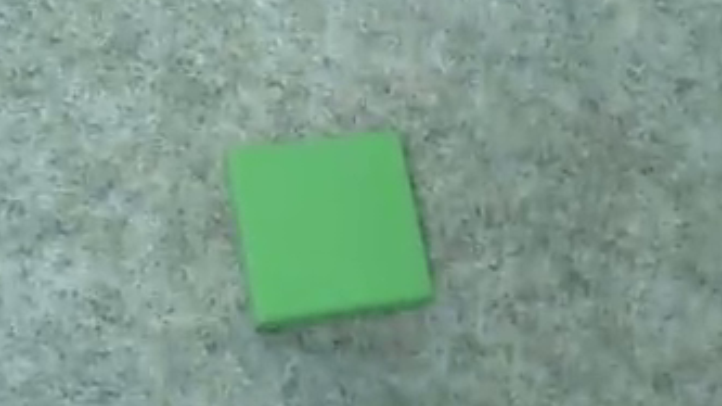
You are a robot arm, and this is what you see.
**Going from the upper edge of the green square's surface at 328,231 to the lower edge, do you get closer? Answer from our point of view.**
yep

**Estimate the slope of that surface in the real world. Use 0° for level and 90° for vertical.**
2°

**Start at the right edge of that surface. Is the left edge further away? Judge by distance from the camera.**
nope

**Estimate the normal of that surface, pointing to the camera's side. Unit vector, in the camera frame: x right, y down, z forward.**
(0.19, -0.21, -0.96)

